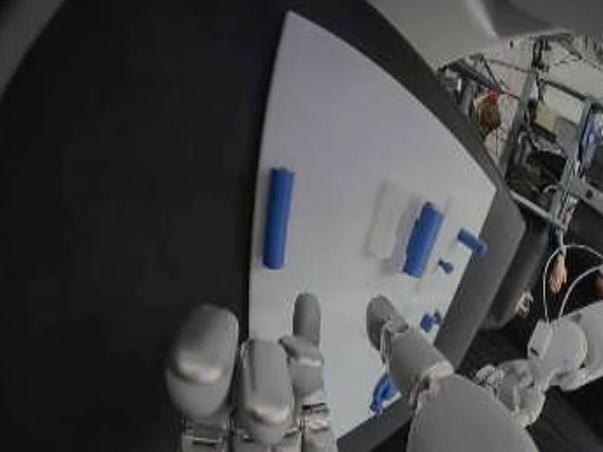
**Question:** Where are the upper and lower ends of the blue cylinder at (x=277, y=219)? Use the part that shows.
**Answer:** (x=283, y=168) and (x=272, y=269)

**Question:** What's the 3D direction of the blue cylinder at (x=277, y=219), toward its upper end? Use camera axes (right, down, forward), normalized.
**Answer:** (0.15, -0.96, -0.23)

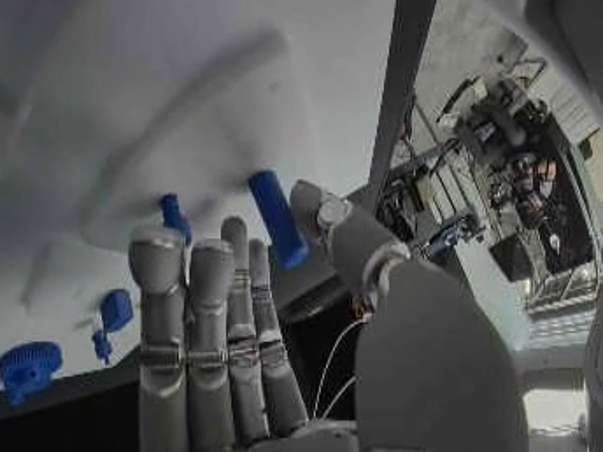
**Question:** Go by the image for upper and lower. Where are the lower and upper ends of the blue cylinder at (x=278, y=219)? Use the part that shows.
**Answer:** (x=298, y=264) and (x=258, y=173)

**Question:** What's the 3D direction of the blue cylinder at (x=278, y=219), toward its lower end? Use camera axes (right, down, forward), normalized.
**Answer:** (0.46, 0.80, -0.38)

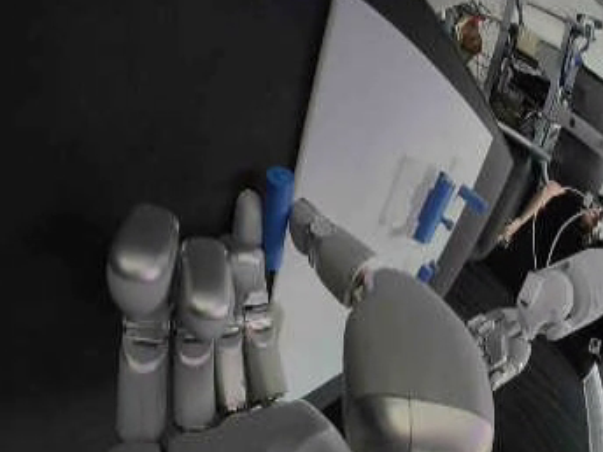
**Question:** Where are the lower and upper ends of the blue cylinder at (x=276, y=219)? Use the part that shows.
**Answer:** (x=271, y=270) and (x=282, y=167)

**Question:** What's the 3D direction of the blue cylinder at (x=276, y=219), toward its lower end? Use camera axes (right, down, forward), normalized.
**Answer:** (-0.18, 0.78, 0.60)

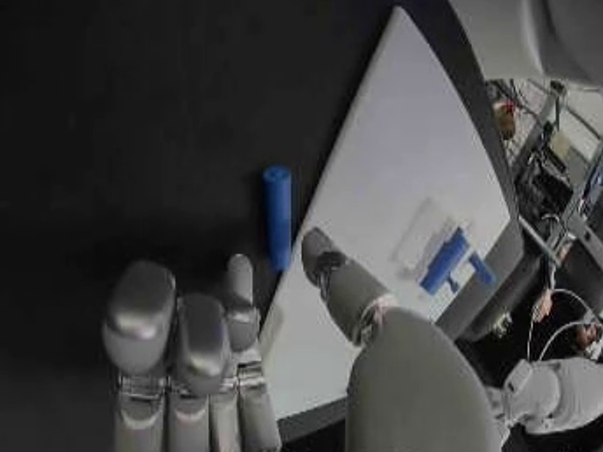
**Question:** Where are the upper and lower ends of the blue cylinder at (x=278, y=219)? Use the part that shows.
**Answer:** (x=278, y=166) and (x=279, y=270)

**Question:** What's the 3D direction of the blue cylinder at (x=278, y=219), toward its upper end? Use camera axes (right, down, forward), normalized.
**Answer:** (0.05, -0.81, -0.58)

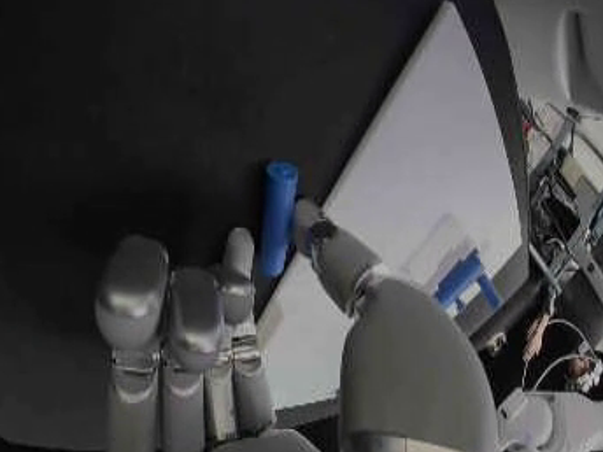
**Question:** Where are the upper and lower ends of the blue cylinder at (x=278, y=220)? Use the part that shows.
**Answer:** (x=284, y=162) and (x=272, y=276)

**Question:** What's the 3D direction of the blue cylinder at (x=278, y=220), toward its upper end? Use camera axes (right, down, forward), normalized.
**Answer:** (0.17, -0.78, -0.60)

